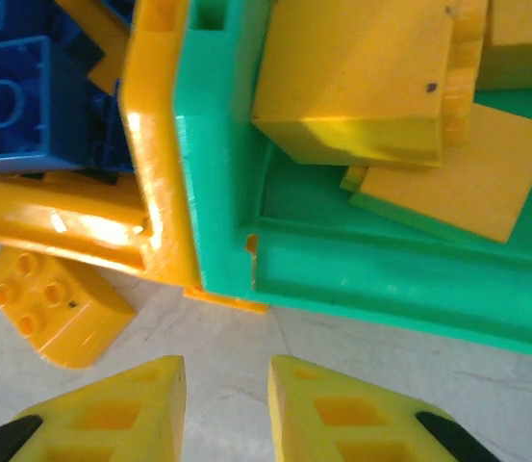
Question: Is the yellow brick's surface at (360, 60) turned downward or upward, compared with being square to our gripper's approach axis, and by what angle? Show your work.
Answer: Normal (right, down, forward): [-0.34, -0.08, -0.94]
Fingers: [-0.10, -0.44, 0.89]
Result: upward by 31 deg

